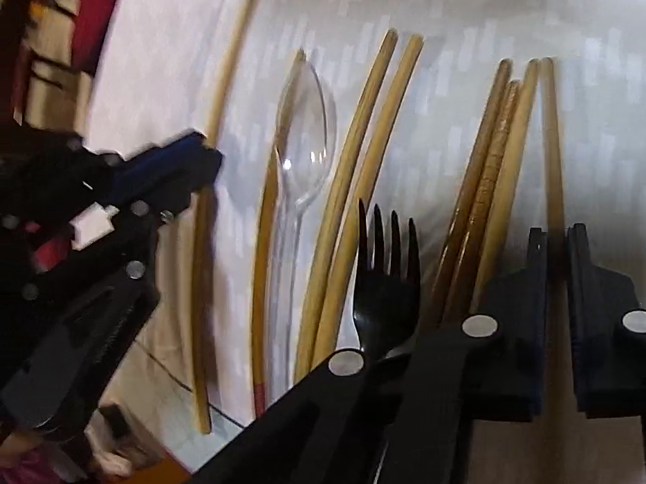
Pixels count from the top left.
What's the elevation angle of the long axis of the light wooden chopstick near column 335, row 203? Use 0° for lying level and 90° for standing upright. 1 degree.
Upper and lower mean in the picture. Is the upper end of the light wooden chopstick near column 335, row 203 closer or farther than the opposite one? Closer.
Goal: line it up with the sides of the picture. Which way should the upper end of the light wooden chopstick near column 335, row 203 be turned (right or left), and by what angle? Turn it 15 degrees left.
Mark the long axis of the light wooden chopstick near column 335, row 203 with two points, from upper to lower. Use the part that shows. column 394, row 29 and column 301, row 381
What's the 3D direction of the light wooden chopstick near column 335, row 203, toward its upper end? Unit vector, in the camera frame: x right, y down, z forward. x=0.25, y=-0.92, z=-0.31
